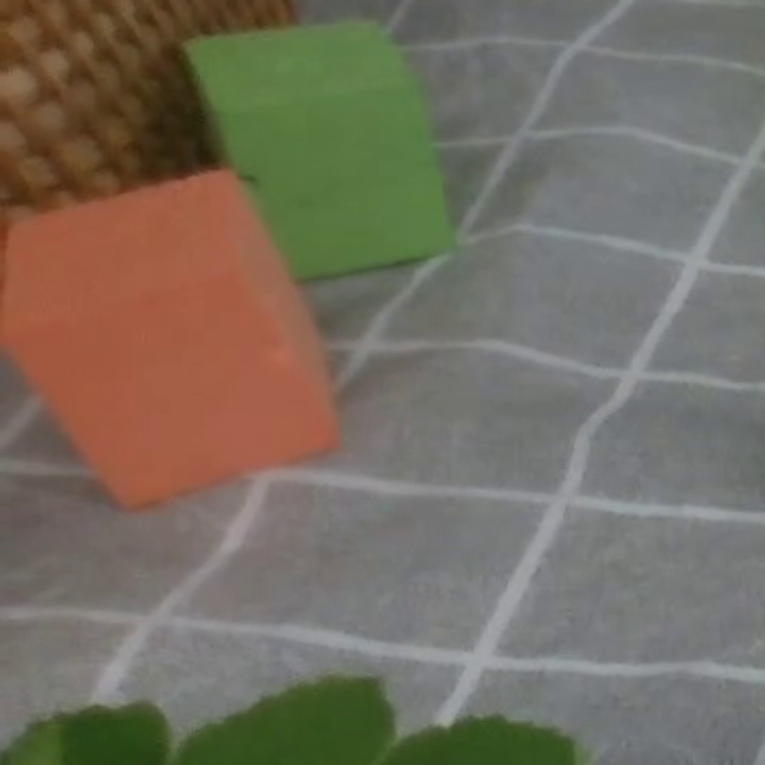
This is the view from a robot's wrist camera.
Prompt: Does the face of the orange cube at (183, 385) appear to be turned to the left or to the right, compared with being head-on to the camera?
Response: right

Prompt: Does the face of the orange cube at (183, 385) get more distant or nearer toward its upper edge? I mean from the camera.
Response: nearer

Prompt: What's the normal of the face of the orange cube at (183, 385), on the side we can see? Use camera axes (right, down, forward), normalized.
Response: x=0.24, y=0.54, z=-0.81

